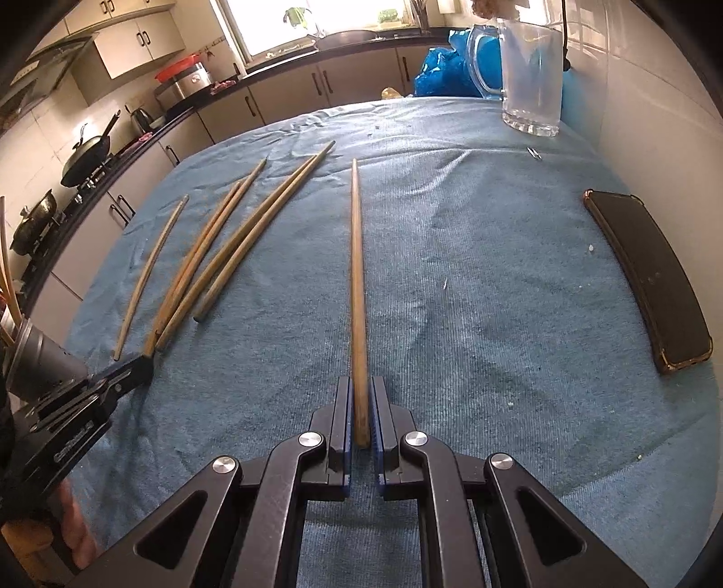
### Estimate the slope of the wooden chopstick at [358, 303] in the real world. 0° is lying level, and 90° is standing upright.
1 deg

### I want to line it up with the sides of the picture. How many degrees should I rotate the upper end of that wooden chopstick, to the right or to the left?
Turn it right by 1 deg

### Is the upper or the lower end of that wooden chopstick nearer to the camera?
Lower

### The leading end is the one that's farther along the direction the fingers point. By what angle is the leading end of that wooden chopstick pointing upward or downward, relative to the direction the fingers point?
Up by 42 deg

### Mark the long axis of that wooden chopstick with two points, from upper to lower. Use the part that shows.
[354, 158] and [361, 447]

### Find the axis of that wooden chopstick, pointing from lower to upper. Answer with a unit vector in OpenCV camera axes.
(-0.03, -0.80, 0.60)

